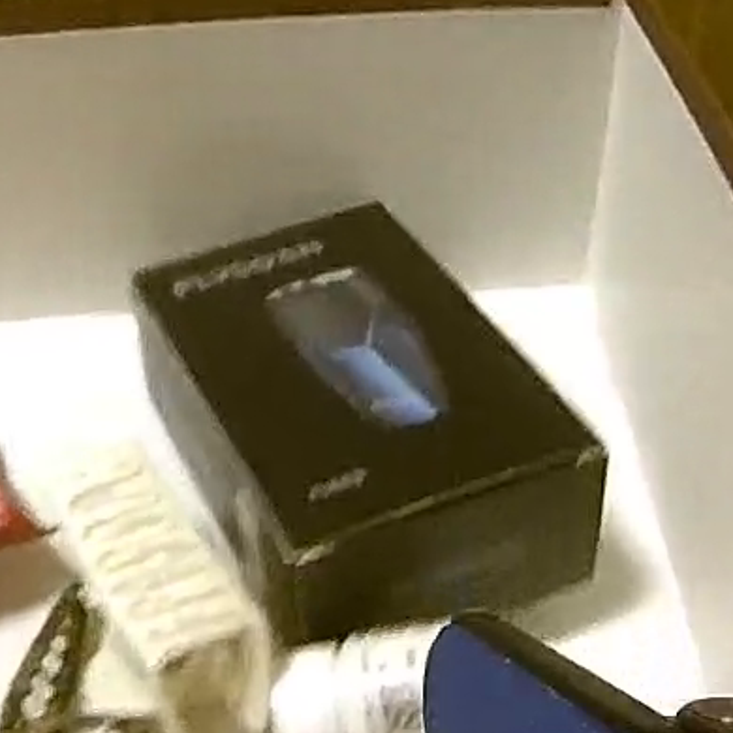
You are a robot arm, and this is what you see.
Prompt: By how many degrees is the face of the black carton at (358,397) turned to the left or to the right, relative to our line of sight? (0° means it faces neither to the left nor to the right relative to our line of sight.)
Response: Left by 5°

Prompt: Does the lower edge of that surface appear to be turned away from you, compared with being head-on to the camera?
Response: No

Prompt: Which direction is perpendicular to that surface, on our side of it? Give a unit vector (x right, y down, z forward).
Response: x=-0.05, y=-0.80, z=-0.60

